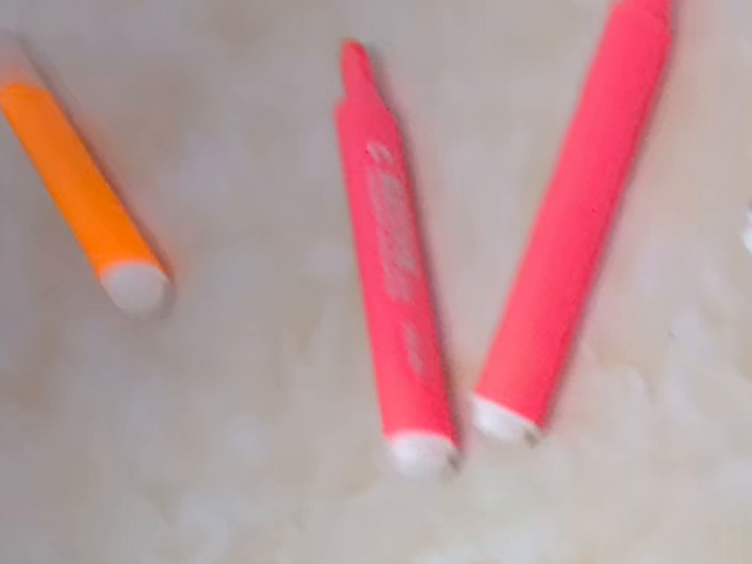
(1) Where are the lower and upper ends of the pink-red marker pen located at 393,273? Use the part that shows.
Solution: 427,474 and 354,41
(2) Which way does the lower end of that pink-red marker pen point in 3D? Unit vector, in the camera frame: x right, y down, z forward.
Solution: (0.07, 0.77, -0.63)
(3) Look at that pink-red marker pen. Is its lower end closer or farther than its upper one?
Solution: Closer
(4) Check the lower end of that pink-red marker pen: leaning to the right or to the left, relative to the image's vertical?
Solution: Right
